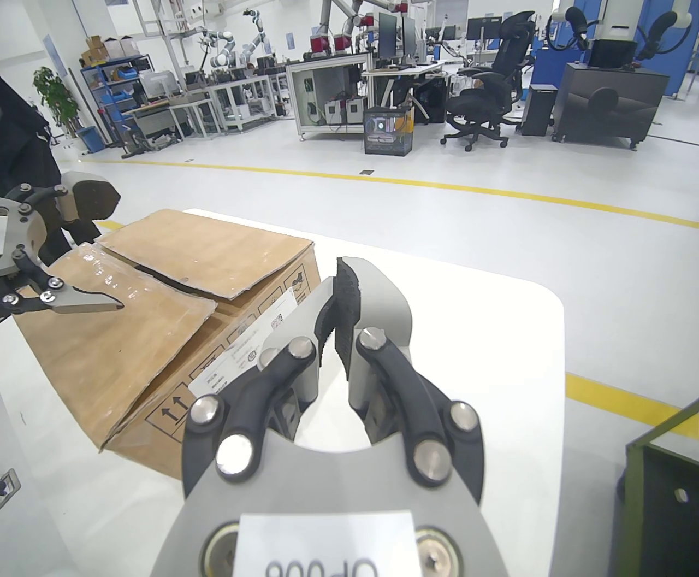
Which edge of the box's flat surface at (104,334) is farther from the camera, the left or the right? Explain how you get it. Normal (right, down, forward): [-0.07, -0.70, -0.71]
Result: left
